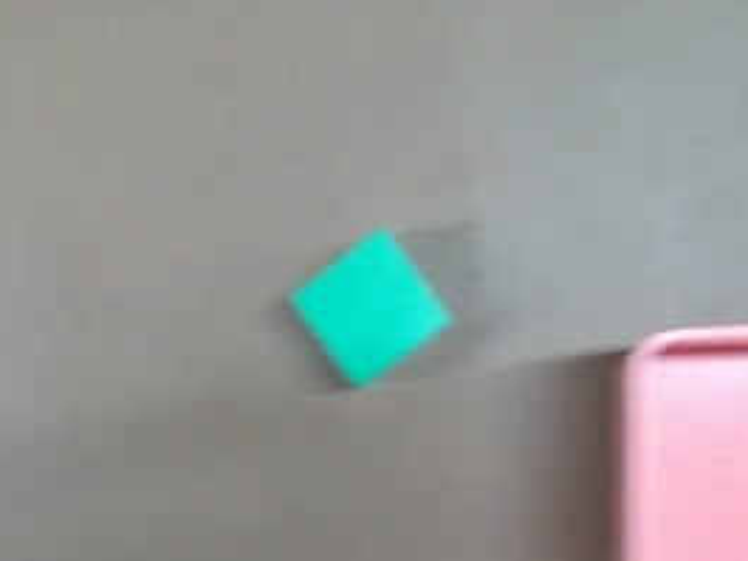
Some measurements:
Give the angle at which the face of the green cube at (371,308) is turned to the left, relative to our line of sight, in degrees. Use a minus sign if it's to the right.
4
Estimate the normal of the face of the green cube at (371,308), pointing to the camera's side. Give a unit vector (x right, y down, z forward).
[-0.07, 0.00, -1.00]
